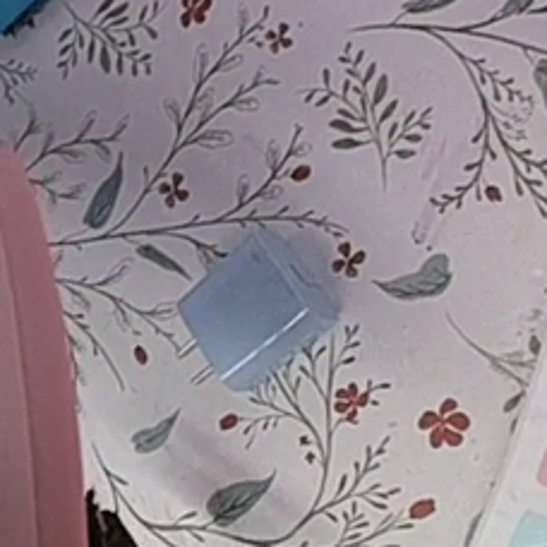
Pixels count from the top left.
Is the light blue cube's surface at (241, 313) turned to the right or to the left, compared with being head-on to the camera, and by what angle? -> to the left by 28°
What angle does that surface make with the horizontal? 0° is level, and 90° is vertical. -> 1°
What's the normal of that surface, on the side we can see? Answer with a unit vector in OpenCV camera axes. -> (-0.44, -0.07, -0.90)
